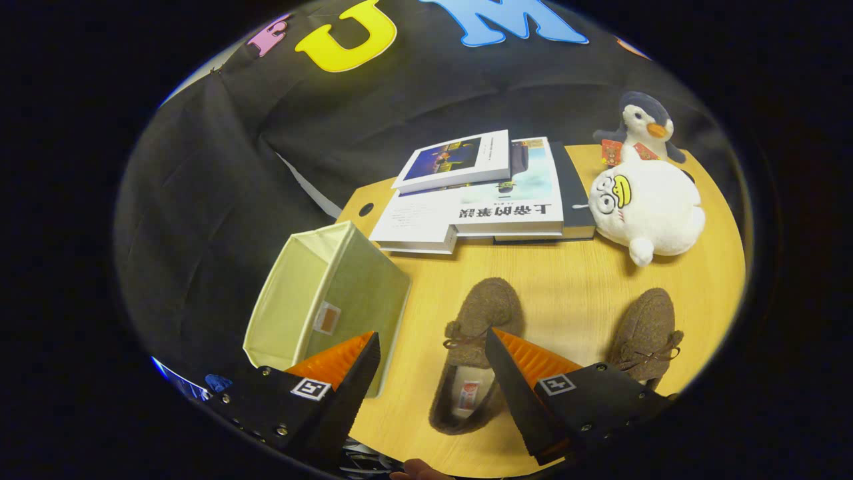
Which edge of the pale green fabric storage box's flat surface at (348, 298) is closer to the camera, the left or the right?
Left

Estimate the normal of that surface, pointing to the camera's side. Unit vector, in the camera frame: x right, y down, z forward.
(0.88, -0.08, -0.47)

